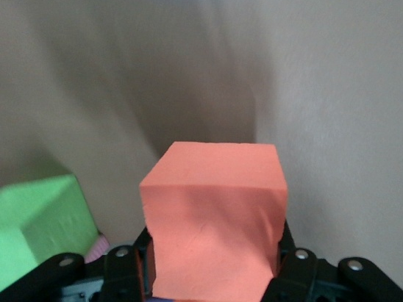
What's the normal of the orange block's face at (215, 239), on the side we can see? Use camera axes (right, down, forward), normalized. (-0.13, 0.38, -0.91)
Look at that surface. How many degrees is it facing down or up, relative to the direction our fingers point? 13 degrees down
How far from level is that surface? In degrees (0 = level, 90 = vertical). 2 degrees
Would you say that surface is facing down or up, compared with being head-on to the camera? down
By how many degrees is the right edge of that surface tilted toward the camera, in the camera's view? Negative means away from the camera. 5
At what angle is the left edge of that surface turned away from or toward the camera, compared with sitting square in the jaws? 1 degree away from the camera
